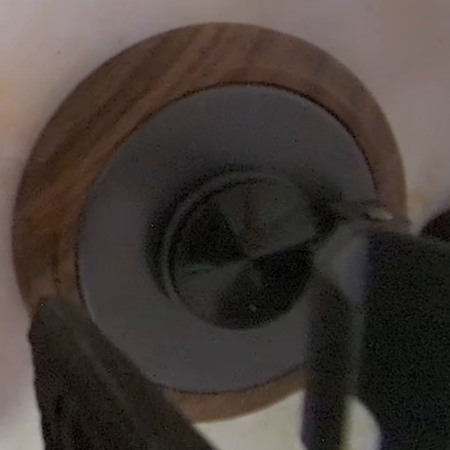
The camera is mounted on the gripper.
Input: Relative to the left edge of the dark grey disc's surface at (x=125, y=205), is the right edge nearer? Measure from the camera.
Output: No.
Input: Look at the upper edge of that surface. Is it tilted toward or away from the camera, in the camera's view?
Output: Toward.
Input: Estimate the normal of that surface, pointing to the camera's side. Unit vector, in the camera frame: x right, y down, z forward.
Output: x=0.56, y=0.39, z=-0.73
